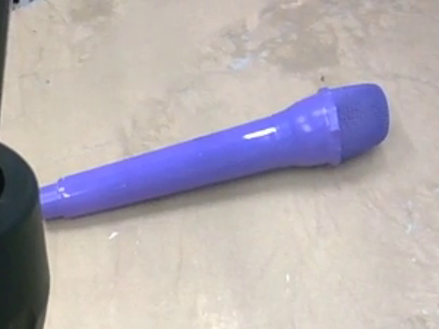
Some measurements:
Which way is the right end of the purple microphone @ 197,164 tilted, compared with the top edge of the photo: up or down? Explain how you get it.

Ends: right 389,113; left 41,205
Result: Up

